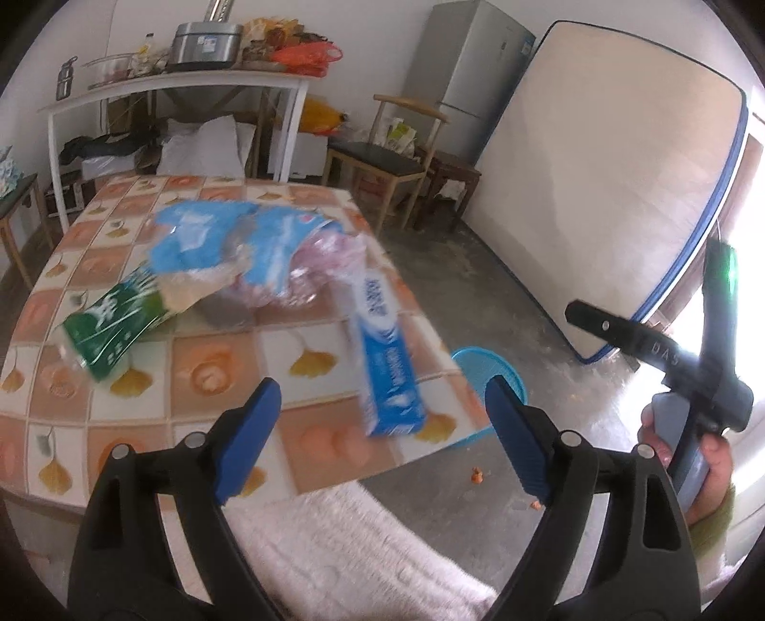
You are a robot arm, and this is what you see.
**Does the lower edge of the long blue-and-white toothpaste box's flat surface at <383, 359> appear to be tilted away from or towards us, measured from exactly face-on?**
Towards

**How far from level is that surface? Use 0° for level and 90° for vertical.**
0 degrees

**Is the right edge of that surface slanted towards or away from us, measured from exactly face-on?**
Away

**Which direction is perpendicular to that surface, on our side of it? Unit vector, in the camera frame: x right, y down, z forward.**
[0.27, -0.71, -0.65]

